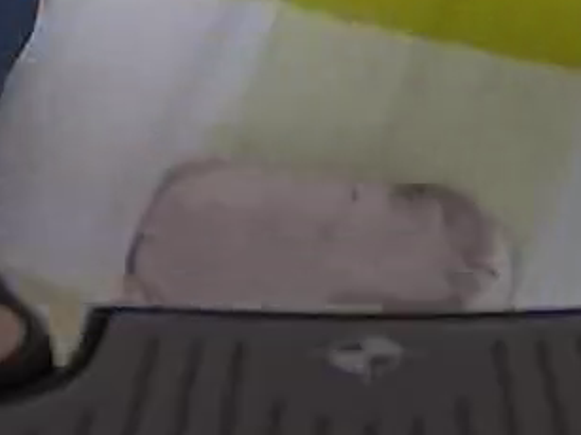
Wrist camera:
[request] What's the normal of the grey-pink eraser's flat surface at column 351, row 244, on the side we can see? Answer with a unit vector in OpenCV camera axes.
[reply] [-0.32, -0.46, -0.83]
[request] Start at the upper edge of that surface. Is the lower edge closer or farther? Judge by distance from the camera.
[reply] Closer.
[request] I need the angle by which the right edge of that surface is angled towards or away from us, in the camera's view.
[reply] Towards us by 19 degrees.
